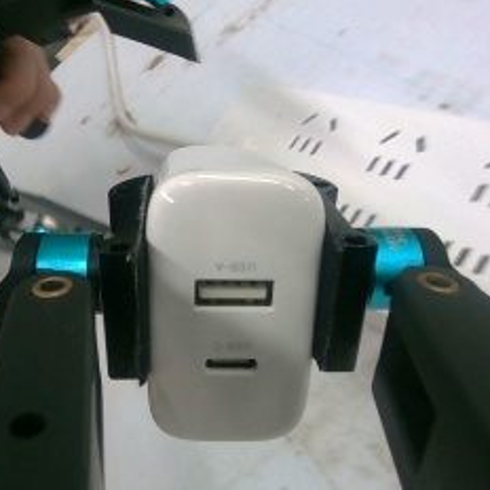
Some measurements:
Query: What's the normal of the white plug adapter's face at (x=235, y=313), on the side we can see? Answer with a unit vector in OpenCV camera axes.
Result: (0.12, 0.30, -0.95)
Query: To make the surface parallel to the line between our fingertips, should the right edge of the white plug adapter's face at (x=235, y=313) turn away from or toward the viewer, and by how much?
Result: Turn it away from the viewer by 1°.
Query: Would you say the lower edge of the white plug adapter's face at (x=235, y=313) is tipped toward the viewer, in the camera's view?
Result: No.
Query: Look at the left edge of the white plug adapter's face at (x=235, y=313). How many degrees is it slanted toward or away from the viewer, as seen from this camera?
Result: Toward the viewer by 6°.
